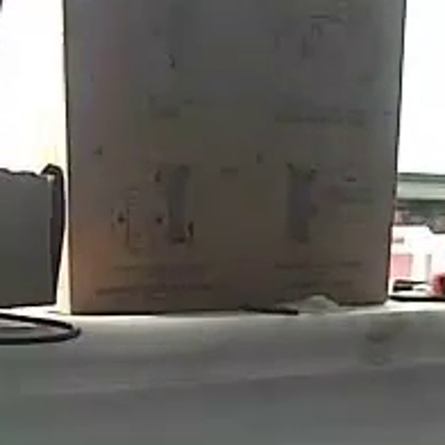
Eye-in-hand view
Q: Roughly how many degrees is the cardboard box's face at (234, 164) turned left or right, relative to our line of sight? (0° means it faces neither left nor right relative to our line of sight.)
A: right by 30 degrees
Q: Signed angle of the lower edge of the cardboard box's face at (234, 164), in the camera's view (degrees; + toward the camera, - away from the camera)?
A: 5
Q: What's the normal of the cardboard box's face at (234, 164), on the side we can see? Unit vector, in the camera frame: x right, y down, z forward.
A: (0.49, -0.04, -0.87)
